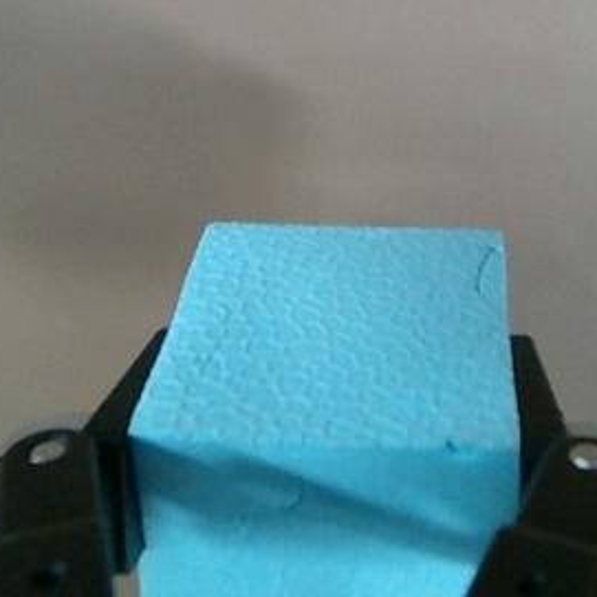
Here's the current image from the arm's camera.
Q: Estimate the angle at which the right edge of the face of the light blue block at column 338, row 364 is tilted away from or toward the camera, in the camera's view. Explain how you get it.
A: Normal (right, down, forward): [-0.05, -0.74, -0.67]
Result: 2° toward the camera
